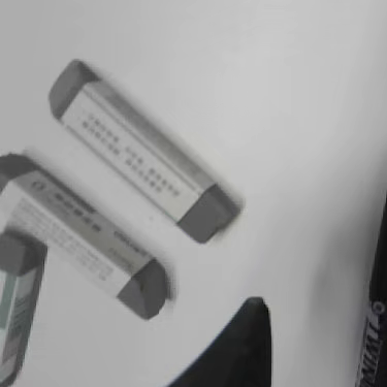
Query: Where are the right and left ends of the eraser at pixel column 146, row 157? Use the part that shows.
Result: column 224, row 227 and column 55, row 77
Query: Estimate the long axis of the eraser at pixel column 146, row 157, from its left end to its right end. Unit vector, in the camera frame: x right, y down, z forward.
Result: (0.73, 0.68, -0.09)
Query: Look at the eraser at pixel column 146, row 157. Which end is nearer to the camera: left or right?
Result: right
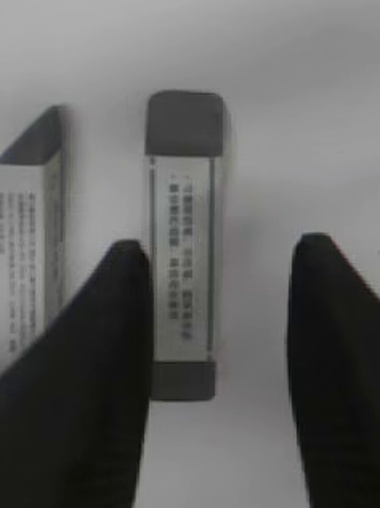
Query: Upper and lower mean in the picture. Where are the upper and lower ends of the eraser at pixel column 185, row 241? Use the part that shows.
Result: column 183, row 92 and column 187, row 400
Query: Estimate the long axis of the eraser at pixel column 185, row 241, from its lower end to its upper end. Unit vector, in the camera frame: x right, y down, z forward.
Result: (-0.02, -0.94, -0.34)
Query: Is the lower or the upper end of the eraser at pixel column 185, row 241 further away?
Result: lower
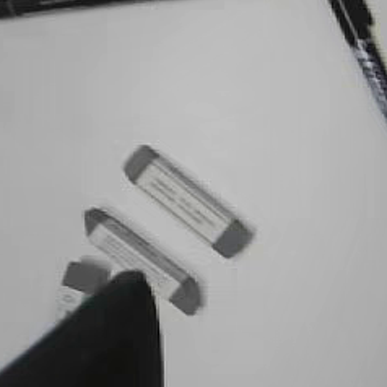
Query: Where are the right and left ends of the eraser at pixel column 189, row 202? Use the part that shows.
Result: column 243, row 248 and column 132, row 155
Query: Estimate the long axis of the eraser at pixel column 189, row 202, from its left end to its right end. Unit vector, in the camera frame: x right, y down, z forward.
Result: (0.75, 0.65, -0.13)
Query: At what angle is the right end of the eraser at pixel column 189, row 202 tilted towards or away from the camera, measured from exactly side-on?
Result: 7 deg towards
